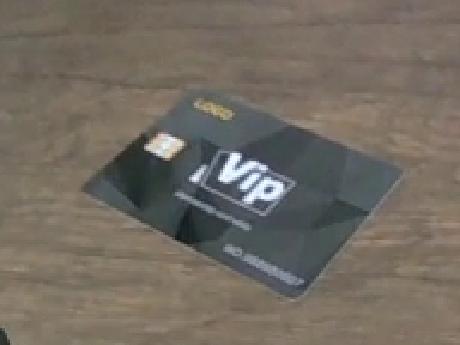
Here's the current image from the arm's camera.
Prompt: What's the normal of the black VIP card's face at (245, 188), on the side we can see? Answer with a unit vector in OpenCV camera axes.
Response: x=-0.21, y=-0.69, z=-0.69

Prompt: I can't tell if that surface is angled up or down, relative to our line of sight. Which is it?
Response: Up.

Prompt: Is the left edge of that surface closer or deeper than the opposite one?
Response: Deeper.

